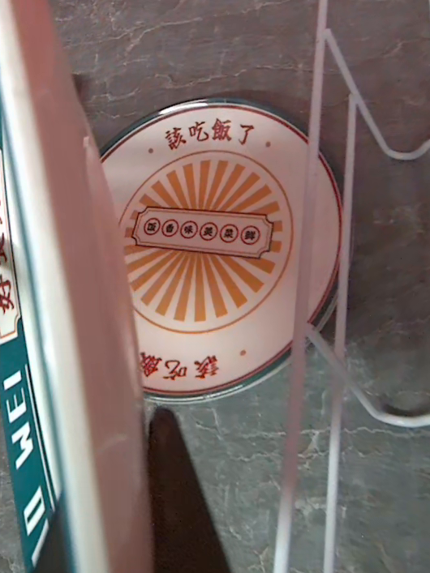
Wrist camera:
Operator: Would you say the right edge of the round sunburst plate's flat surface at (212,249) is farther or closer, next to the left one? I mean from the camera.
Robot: Closer
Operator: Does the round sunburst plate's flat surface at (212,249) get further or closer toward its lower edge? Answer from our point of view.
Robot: Closer
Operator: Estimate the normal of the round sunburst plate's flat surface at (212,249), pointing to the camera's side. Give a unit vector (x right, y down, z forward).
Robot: [-0.28, -0.38, -0.88]
